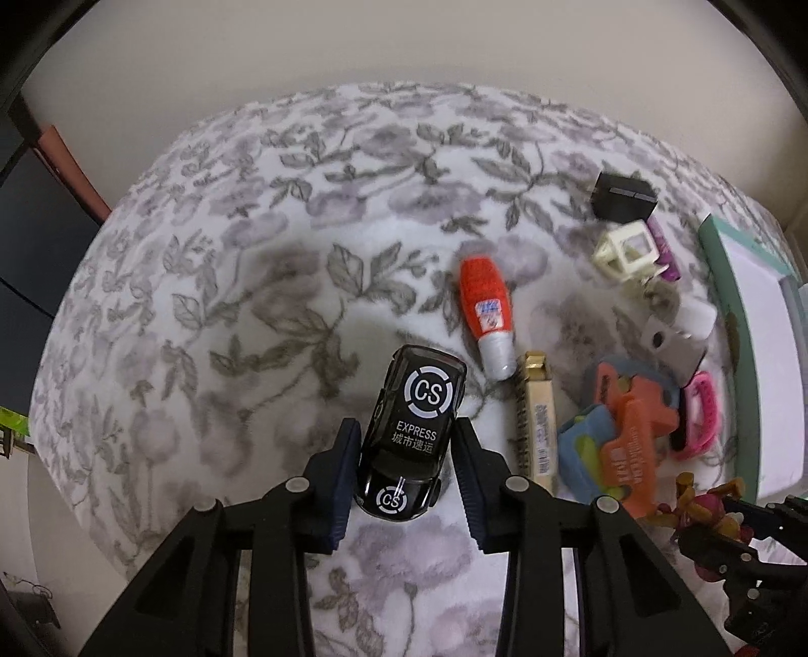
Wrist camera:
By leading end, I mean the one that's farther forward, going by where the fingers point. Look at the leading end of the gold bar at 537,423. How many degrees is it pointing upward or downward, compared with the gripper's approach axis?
54° up
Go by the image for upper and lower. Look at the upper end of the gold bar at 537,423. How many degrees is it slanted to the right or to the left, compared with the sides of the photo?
2° left
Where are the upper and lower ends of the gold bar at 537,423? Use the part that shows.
532,351 and 537,495
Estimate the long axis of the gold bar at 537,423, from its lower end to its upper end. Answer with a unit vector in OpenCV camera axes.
x=0.05, y=-0.91, z=0.40
